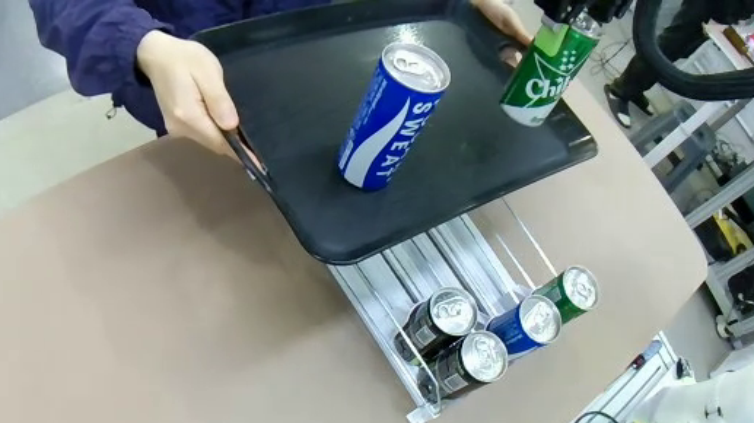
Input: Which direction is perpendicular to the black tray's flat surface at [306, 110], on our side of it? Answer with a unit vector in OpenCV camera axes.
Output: [0.31, -0.50, -0.81]
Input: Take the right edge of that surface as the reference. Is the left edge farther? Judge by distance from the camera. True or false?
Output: False.
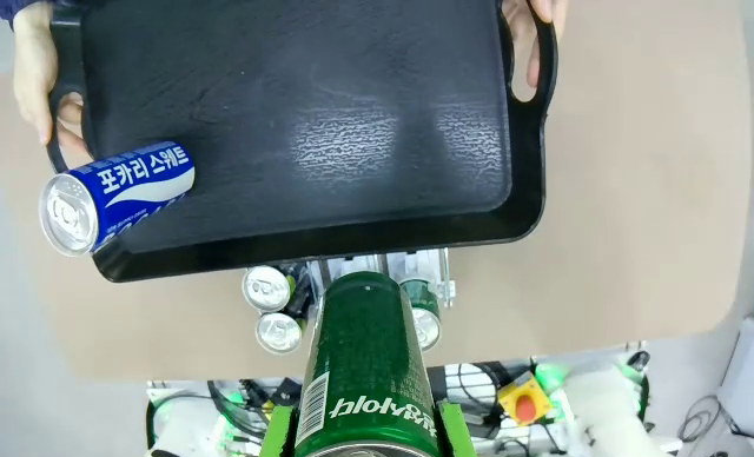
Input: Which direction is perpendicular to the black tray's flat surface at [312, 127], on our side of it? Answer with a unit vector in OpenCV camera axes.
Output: [-0.07, 0.31, -0.95]
